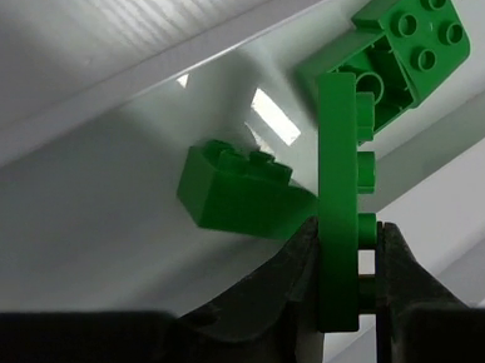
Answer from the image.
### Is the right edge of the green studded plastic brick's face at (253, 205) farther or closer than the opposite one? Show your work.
Normal (right, down, forward): x=0.28, y=0.29, z=-0.91
Result: farther

